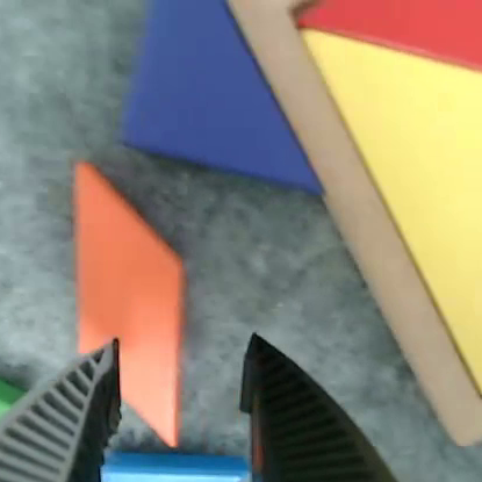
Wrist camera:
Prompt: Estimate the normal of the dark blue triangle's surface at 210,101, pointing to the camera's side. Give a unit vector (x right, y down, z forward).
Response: (0.10, 0.20, -0.97)

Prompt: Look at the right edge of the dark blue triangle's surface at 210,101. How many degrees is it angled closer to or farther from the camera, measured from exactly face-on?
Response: farther from the camera by 3 degrees

